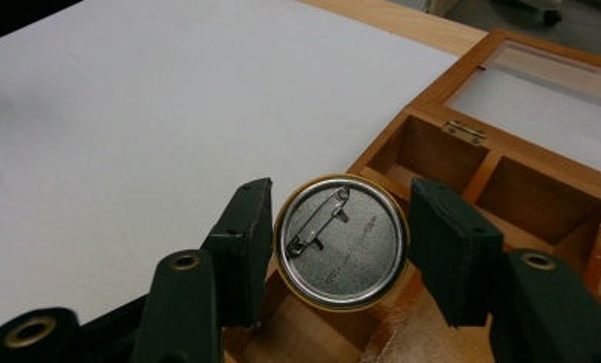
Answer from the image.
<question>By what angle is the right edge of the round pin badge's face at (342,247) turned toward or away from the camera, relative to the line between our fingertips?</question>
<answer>2° toward the camera</answer>
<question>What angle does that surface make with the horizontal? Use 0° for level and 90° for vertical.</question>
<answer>11°</answer>
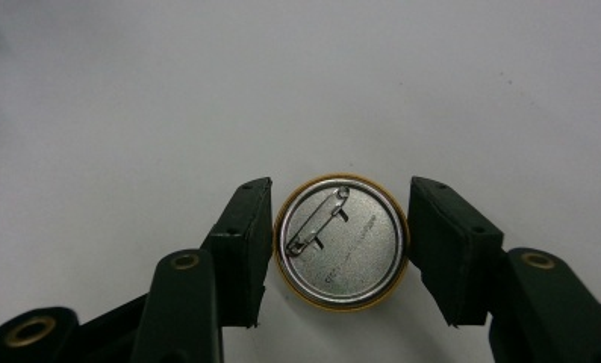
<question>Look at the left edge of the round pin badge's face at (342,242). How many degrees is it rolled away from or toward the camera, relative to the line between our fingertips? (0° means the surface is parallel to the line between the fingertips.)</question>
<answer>4° away from the camera</answer>
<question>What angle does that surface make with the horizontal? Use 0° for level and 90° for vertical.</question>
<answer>12°</answer>
